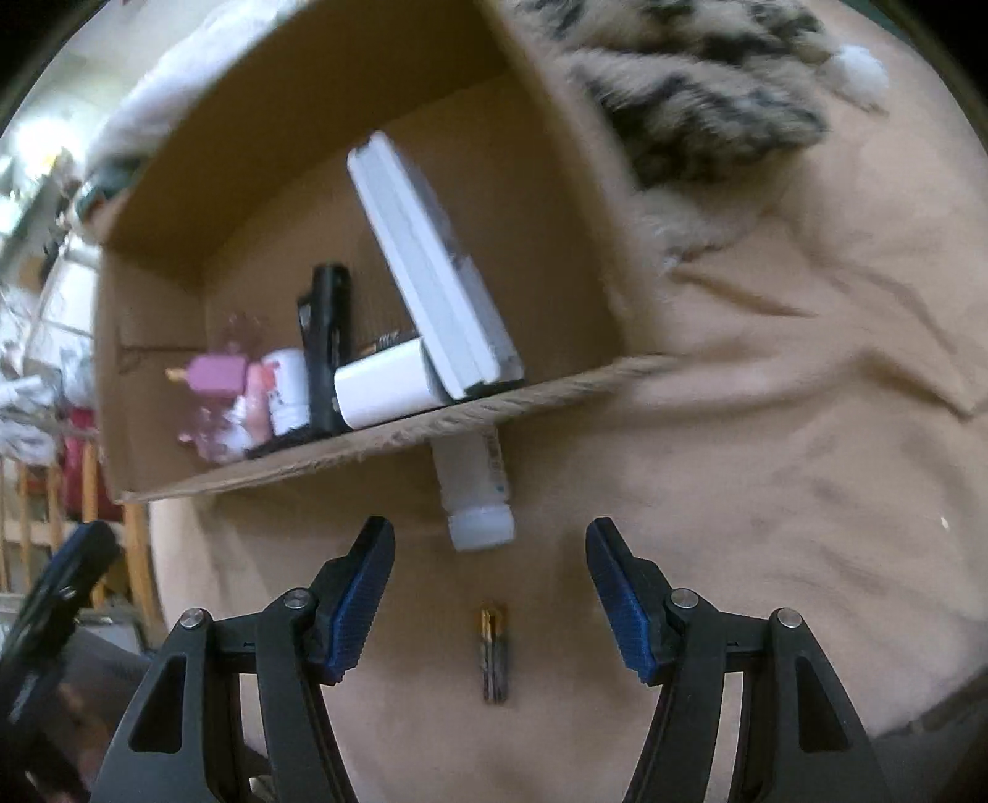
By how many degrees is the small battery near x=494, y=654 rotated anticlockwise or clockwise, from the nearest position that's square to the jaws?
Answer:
Anticlockwise by 2 degrees
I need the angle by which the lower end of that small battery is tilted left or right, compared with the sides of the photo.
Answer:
Right by 2 degrees
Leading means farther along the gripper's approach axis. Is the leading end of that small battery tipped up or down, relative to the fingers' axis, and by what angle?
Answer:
Up by 64 degrees
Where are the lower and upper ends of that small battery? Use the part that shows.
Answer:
x=496, y=704 and x=493, y=603
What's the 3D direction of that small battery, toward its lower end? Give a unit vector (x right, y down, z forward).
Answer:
[0.03, 0.96, -0.27]
